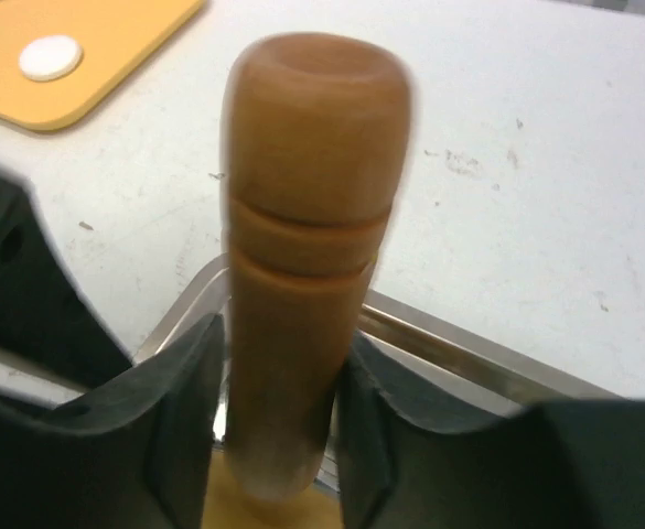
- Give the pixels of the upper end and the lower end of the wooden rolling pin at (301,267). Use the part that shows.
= (330,35) and (272,500)
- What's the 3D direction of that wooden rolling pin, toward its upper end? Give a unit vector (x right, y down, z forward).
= (0.13, -0.81, -0.57)
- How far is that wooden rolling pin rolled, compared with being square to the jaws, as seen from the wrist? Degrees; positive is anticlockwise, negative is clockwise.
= -4
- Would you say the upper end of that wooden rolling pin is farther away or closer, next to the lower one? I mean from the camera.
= closer
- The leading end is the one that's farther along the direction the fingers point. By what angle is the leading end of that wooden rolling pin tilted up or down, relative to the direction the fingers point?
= up by 75 degrees
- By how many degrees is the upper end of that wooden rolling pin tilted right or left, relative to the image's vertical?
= right by 7 degrees
